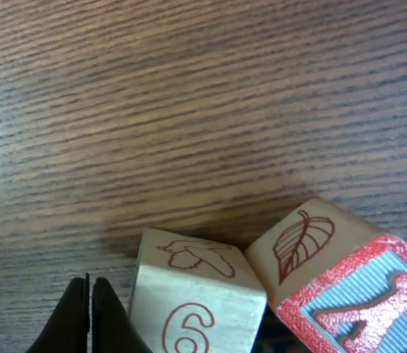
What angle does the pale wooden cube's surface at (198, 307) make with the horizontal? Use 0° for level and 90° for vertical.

2°

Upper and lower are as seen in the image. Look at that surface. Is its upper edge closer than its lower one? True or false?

True

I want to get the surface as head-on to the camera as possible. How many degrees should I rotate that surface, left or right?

Turn it left by 7°

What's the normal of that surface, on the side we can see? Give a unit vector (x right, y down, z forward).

x=0.15, y=0.16, z=-0.97

